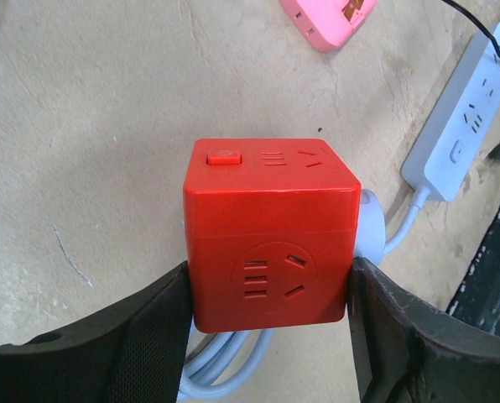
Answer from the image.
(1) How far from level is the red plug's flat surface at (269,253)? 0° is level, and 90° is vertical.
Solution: 31°
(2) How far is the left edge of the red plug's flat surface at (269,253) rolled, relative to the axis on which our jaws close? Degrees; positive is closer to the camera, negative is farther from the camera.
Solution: 9
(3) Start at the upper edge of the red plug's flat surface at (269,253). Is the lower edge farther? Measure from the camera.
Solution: Yes
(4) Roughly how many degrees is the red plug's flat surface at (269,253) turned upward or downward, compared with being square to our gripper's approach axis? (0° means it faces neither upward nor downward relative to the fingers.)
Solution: Upward by 23°
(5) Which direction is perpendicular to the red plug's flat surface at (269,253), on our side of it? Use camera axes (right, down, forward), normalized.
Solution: [0.06, 0.42, -0.91]
